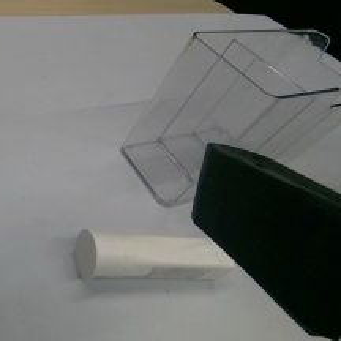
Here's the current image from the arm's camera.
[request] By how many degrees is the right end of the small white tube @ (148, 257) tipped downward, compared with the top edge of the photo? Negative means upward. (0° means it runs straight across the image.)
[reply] 2
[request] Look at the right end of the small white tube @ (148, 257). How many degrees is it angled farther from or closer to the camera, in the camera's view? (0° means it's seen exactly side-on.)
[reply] 41° farther
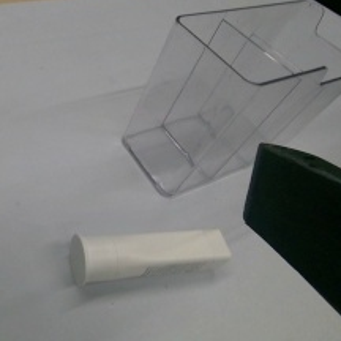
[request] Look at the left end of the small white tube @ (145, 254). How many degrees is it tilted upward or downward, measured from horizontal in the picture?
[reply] 8° down
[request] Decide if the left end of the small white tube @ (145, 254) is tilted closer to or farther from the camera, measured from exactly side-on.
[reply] Closer
